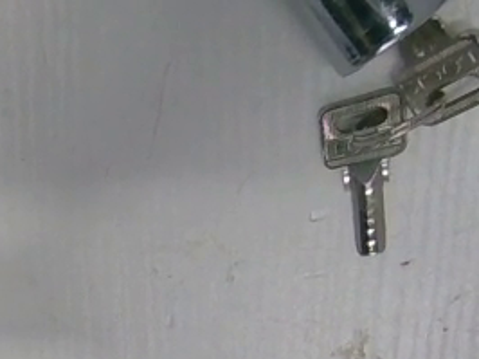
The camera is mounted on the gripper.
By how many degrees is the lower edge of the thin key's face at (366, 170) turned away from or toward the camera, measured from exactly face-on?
13 deg away
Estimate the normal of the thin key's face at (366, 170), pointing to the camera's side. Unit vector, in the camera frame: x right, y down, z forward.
[-0.14, 0.23, -0.96]
